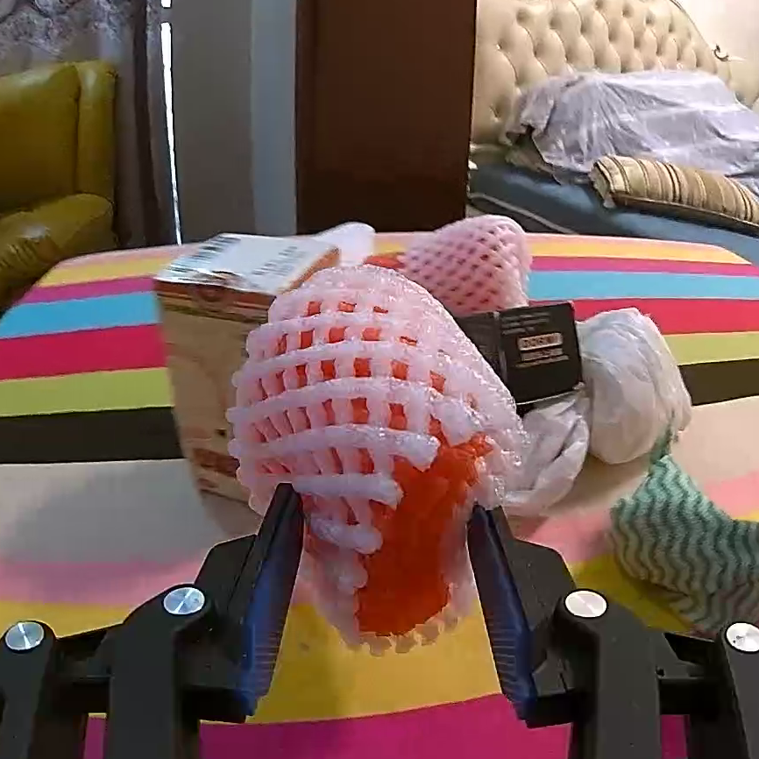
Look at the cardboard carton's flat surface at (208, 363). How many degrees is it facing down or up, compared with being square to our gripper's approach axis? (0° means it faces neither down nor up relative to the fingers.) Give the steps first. Normal (right, down, forward): (-0.29, 0.51, -0.81)
Fingers: (0.00, -0.29, 0.96)
Result: Down by 16°.
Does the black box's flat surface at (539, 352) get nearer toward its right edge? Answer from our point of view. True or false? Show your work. Normal (right, down, forward): (0.17, 0.03, -0.99)
Result: False.
